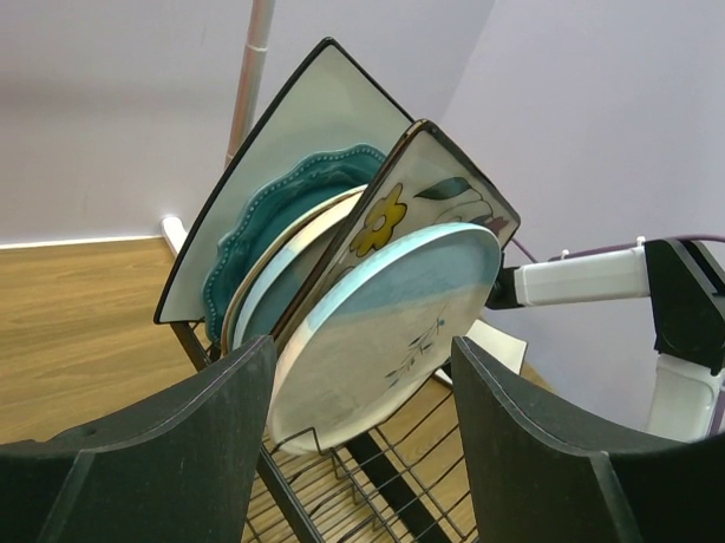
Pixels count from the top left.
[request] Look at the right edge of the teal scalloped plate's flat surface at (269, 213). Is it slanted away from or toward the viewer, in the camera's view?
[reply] away
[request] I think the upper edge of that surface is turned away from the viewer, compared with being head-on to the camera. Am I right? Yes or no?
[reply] no
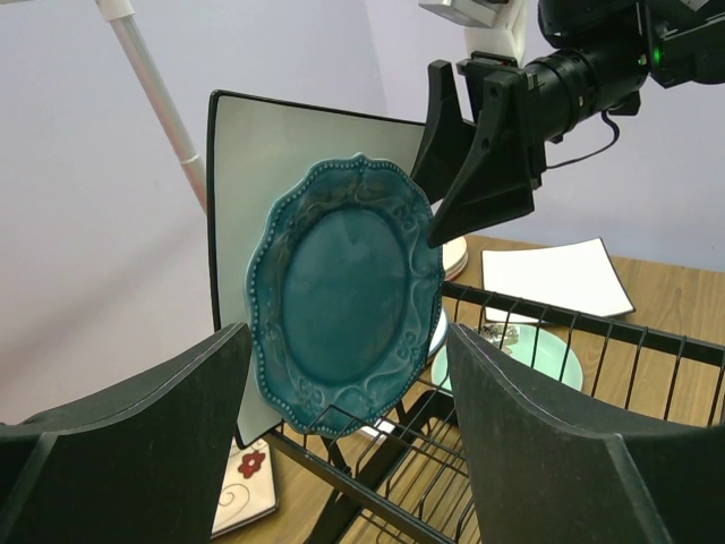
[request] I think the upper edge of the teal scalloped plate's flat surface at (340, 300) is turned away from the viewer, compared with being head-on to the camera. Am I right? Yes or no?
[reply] no
